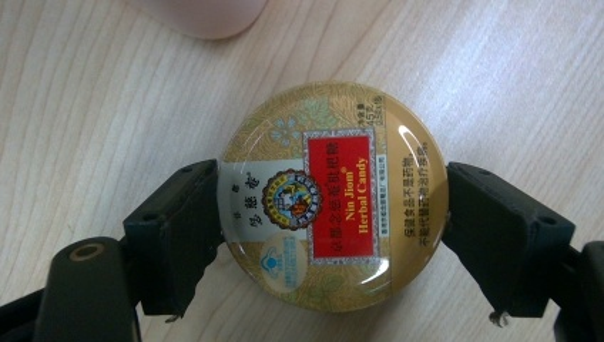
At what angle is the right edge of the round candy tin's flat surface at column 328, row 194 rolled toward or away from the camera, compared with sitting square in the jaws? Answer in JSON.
{"direction": "toward", "degrees": 5}
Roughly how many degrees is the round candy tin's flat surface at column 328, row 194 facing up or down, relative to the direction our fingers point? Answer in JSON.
{"direction": "up", "degrees": 14}
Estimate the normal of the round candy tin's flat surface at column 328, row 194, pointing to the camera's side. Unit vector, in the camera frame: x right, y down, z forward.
(-0.08, 0.06, -0.99)
